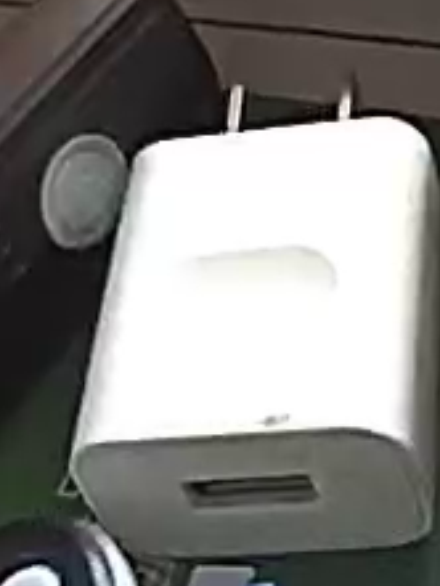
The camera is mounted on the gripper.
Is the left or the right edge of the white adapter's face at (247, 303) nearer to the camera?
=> the right edge
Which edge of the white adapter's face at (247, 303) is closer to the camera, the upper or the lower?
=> the lower edge
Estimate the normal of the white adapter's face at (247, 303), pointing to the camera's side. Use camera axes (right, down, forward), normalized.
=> [-0.25, -0.62, -0.75]
